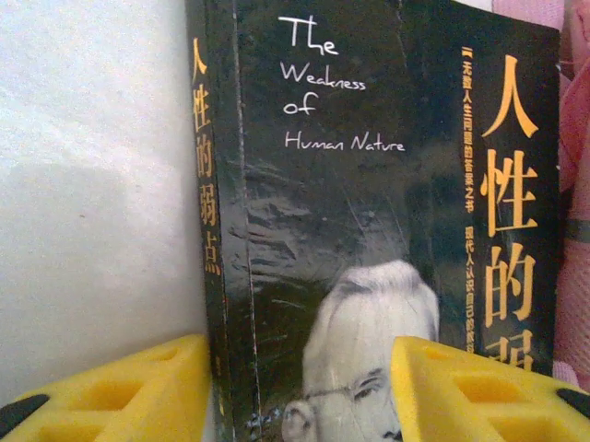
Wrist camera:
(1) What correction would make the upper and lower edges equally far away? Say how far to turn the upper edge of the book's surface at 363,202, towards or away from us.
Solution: 0 degrees.
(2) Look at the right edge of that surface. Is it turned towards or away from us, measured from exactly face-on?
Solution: Away from us.
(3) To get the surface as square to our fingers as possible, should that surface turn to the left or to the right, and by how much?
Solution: Turn it 34 degrees to the left.
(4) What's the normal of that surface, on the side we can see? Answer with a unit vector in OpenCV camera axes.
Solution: [0.51, 0.04, -0.86]
